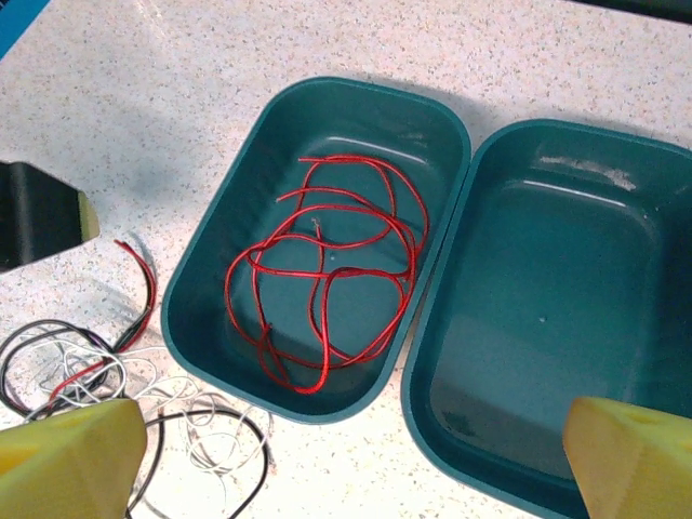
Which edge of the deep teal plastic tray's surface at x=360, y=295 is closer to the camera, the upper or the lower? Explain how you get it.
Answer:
Normal (right, down, forward): x=-0.14, y=-0.33, z=-0.93
Result: the lower edge
